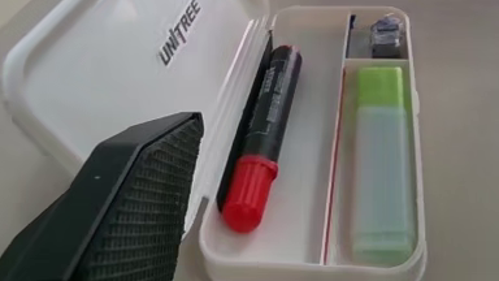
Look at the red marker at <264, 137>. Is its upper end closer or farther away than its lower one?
farther away
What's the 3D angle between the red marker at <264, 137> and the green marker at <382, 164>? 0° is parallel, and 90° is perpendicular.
2°
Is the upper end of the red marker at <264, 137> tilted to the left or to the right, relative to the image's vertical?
to the right
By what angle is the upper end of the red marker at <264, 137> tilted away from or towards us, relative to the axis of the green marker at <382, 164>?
0°
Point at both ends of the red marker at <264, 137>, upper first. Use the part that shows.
<288, 46> and <239, 232>
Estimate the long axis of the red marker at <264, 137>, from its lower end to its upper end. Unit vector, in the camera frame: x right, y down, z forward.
x=0.20, y=-0.71, z=0.67
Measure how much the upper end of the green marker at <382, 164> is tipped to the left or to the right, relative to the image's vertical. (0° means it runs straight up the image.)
1° to the left
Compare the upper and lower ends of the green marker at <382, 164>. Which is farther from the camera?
the upper end
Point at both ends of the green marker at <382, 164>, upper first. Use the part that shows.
<381, 67> and <383, 265>
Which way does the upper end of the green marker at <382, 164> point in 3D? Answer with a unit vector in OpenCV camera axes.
x=0.18, y=-0.72, z=0.67
